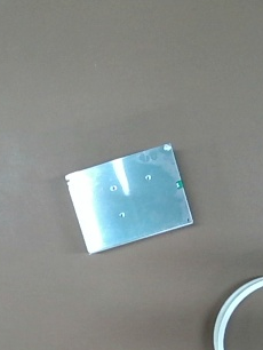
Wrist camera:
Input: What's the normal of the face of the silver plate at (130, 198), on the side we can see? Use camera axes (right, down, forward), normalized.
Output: x=0.05, y=-0.06, z=-1.00
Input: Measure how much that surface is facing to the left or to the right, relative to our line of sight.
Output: 3° right.
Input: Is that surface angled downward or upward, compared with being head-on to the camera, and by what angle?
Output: 0°.
